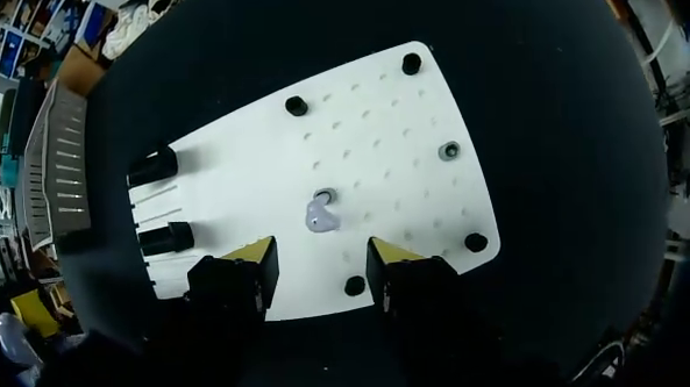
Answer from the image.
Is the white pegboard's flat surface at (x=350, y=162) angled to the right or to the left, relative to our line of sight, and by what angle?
6 degrees left.
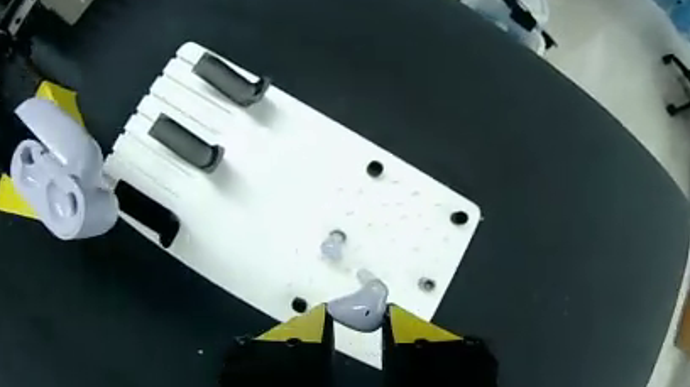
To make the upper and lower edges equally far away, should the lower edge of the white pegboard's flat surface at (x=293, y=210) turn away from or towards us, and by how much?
Turn it 5 degrees away from us.
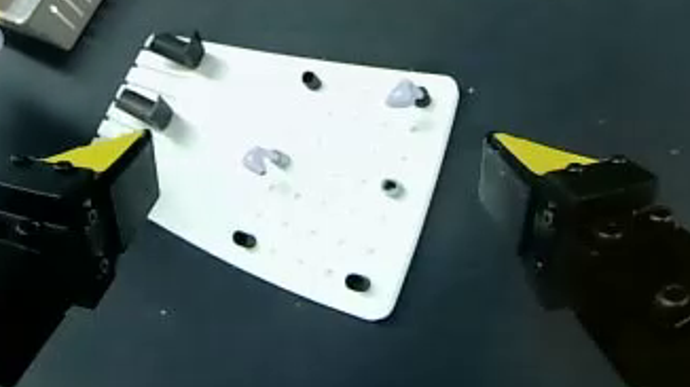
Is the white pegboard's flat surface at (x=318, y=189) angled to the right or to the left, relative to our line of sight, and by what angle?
24 degrees left.
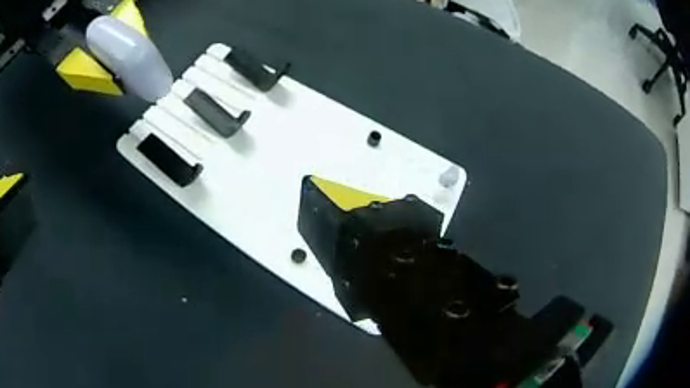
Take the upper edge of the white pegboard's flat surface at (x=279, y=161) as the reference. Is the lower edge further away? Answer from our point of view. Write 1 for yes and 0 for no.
0
